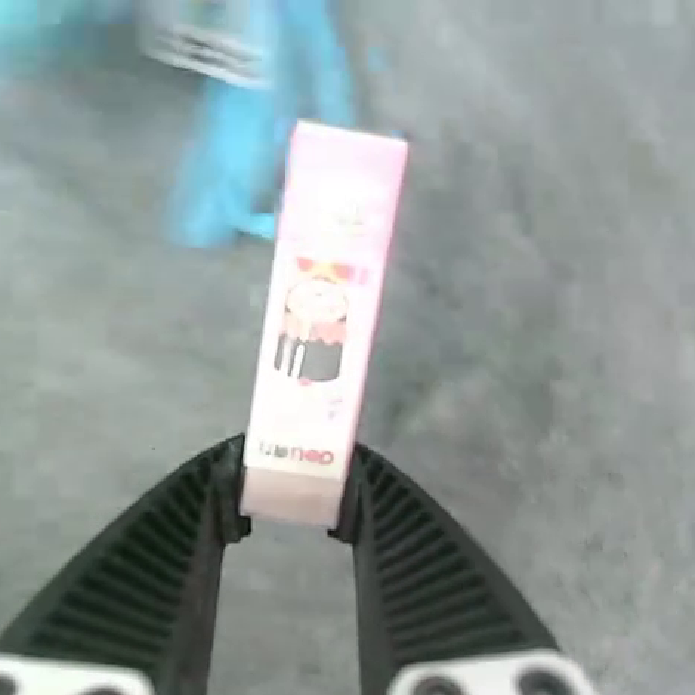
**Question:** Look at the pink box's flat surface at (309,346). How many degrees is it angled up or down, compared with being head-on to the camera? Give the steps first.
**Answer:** Normal (right, down, forward): (0.08, 0.19, -0.98)
Result: 11 deg down

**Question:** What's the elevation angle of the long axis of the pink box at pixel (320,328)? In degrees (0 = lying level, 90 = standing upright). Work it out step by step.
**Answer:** Ends: lower (288,521); upper (352,130)
Axis, upper to lower (right, down, forward): (-0.17, 0.97, 0.18)
Up: (0.25, 0.11, -0.96)
Result: 6 deg

